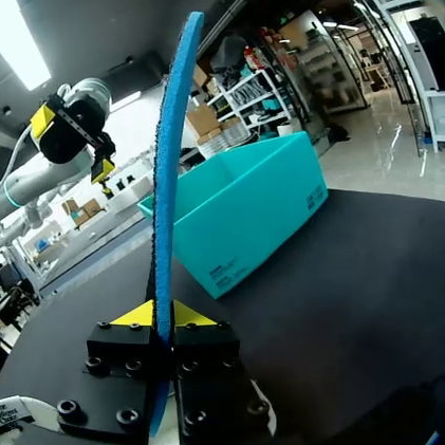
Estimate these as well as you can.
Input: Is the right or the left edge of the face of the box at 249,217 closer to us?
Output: the left edge
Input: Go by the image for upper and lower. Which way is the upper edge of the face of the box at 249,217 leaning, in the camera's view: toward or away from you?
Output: toward me
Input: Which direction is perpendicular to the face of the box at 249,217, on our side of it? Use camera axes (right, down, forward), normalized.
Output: x=0.49, y=0.18, z=-0.86
